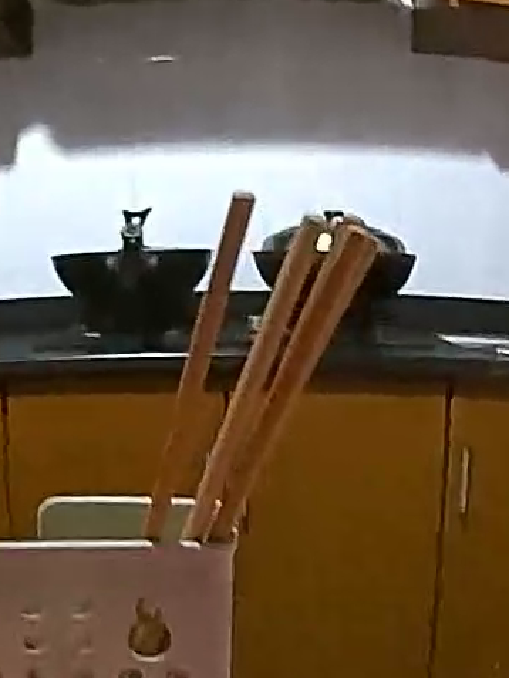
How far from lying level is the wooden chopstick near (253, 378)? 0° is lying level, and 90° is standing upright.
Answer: 64°.
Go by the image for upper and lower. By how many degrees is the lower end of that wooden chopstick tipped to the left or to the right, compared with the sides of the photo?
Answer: Left by 22°.
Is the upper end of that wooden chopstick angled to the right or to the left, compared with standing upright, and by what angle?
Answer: Right by 20°.
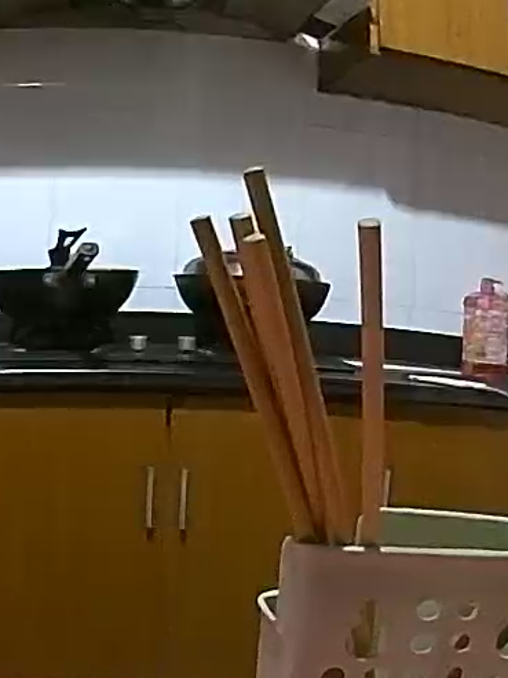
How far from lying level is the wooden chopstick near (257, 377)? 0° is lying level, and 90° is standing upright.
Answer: 65°.
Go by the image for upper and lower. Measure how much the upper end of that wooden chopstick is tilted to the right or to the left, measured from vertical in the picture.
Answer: Left by 19°.
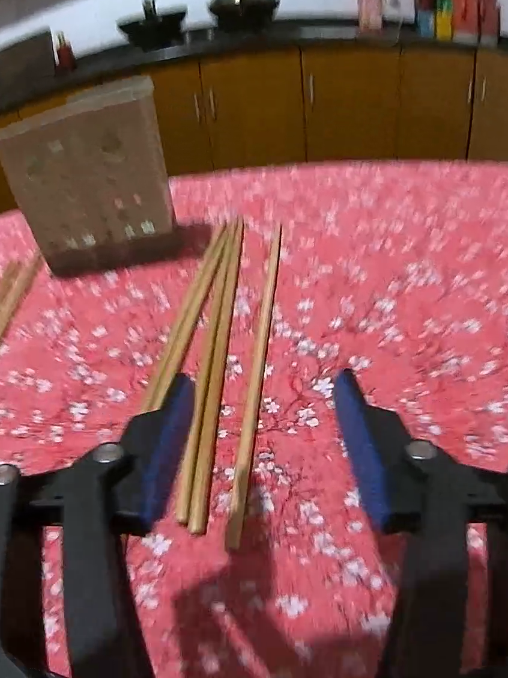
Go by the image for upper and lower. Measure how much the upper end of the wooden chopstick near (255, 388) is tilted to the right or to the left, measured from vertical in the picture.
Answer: Right by 8°.
